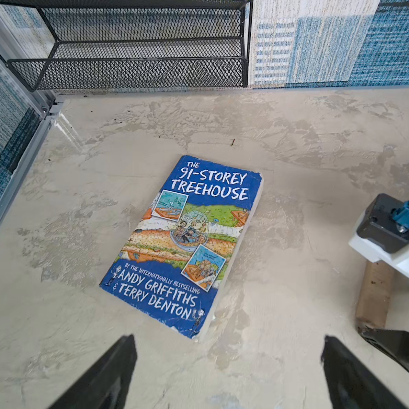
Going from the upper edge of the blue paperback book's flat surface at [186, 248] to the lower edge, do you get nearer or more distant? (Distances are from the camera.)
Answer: nearer
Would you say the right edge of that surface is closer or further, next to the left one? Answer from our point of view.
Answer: closer
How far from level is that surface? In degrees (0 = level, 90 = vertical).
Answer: 6°
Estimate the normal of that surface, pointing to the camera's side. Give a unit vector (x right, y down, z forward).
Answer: (-0.20, -0.53, -0.83)
